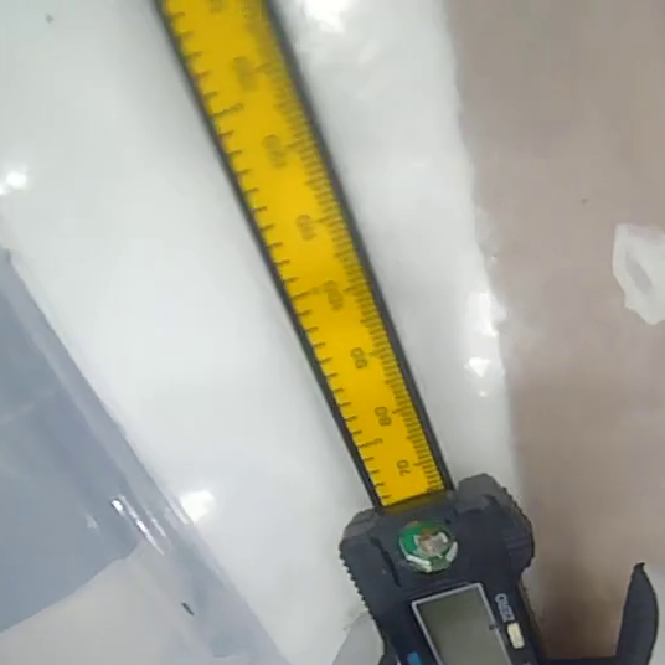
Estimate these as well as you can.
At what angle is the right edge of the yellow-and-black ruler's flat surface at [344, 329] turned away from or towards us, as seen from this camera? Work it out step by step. Normal (right, down, forward): [-0.09, 0.08, -0.99]
Result: Towards by 4°
